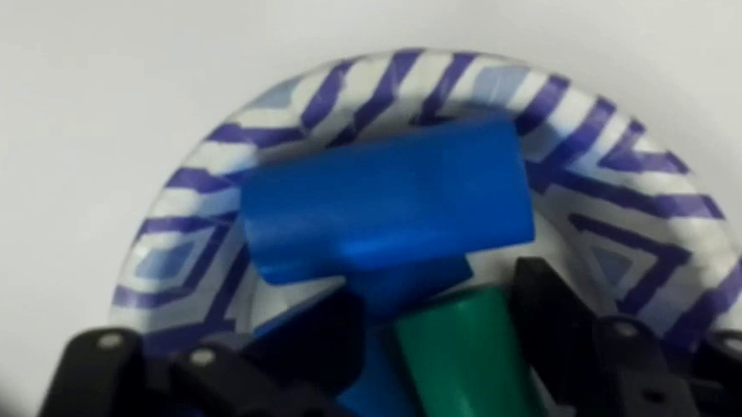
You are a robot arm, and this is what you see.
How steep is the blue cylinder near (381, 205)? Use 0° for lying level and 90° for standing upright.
1 degree
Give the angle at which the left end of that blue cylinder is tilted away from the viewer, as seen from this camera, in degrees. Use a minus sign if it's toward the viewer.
4
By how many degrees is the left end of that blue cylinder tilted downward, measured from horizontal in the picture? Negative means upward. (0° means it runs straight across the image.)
11
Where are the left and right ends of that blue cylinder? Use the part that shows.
(244, 232) and (526, 177)
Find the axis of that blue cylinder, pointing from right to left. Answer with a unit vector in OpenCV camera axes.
x=-0.98, y=0.19, z=0.08
